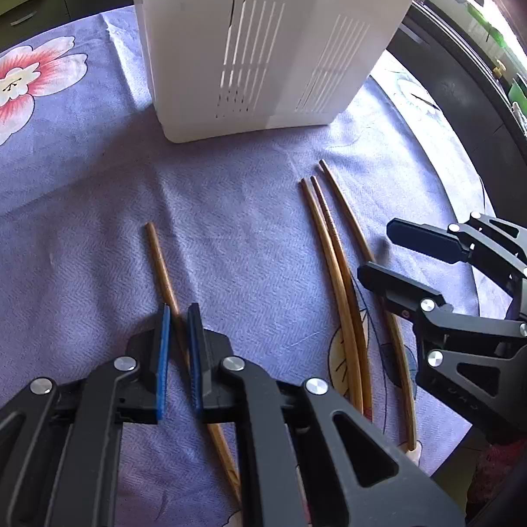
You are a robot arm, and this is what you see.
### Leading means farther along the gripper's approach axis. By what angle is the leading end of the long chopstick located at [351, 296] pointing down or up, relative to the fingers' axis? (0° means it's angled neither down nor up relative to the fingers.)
Up by 59°

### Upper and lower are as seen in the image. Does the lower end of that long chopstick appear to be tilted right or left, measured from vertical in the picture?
Right

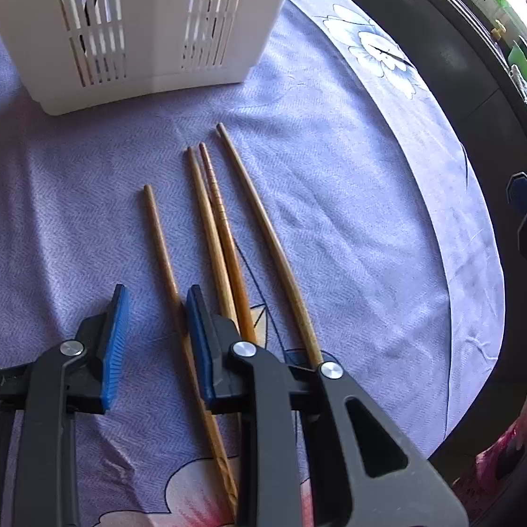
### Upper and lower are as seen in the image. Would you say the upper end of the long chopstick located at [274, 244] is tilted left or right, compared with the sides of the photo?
Left

